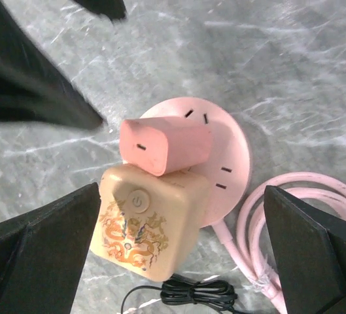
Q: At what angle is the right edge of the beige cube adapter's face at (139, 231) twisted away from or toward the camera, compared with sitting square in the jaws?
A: toward by 14°
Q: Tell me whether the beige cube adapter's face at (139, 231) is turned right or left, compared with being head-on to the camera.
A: left
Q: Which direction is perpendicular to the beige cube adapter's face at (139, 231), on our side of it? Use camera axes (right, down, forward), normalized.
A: (-0.32, 0.06, -0.94)
